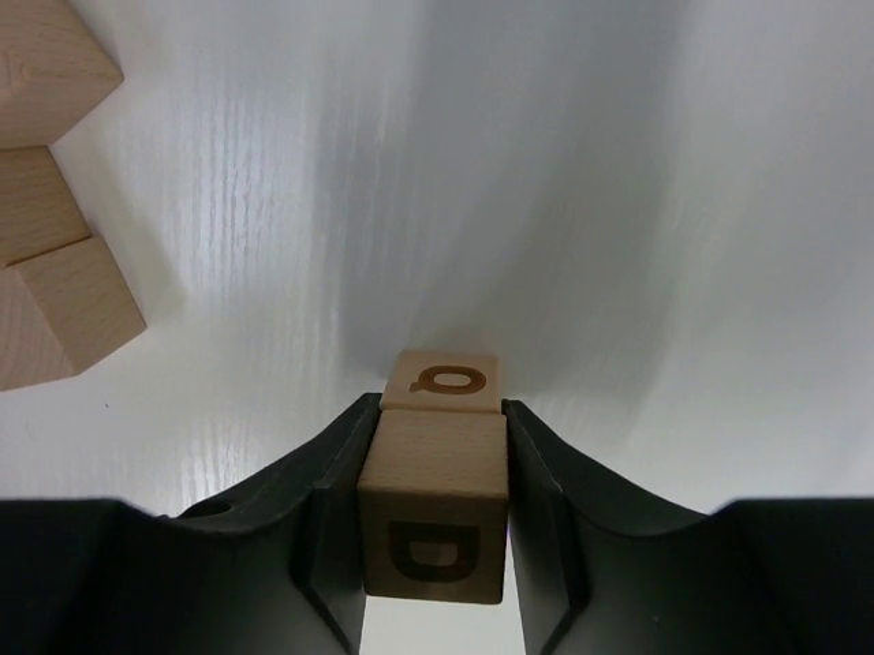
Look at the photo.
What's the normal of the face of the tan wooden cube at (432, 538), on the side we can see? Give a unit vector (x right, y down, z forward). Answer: x=-0.06, y=0.35, z=-0.93
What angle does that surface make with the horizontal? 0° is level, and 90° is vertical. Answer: 4 deg
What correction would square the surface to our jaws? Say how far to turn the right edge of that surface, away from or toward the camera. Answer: turn it away from the camera by 3 deg
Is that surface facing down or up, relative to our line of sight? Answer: down
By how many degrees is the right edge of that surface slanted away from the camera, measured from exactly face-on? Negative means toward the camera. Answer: -5
